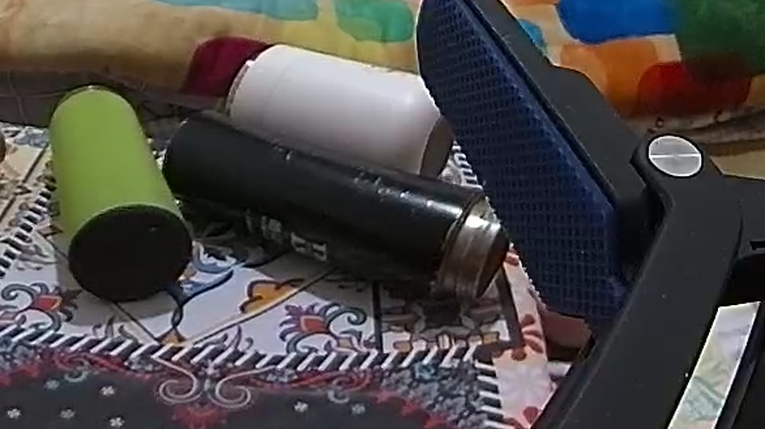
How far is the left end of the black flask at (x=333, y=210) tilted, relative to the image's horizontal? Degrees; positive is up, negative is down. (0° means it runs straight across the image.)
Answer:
18
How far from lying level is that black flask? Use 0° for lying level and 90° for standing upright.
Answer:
0°
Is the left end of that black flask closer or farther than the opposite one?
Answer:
Farther
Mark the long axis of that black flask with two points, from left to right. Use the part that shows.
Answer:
(x=164, y=150) and (x=504, y=257)
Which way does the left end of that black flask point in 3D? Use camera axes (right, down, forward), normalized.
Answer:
(-0.89, -0.30, 0.34)
